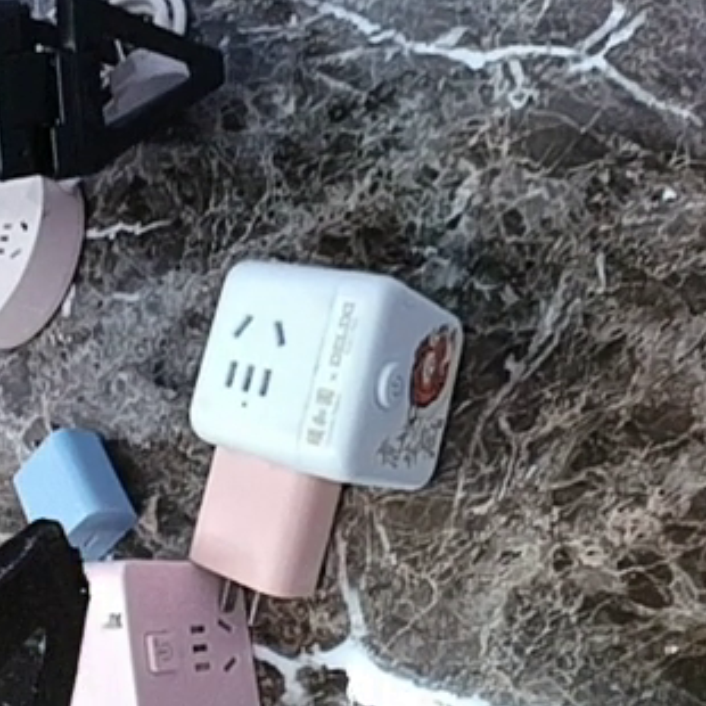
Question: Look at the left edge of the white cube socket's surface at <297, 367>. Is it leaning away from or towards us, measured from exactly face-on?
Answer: away

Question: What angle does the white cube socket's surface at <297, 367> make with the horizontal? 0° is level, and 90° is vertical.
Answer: 1 degree

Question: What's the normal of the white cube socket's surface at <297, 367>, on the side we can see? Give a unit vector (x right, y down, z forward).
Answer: (-0.51, -0.21, -0.83)

